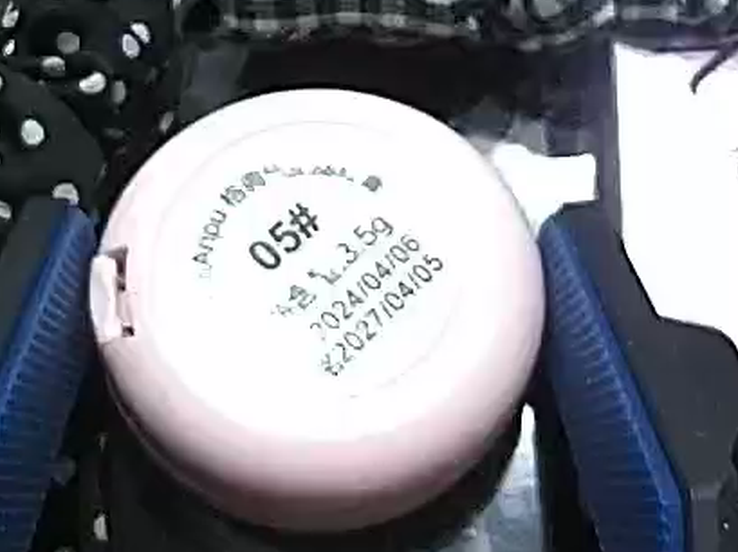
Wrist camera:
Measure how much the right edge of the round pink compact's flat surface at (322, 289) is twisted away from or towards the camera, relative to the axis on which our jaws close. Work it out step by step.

Normal (right, down, forward): [0.05, -0.39, -0.92]
Line between the fingertips: [1.00, -0.01, 0.05]
Result: 0 degrees

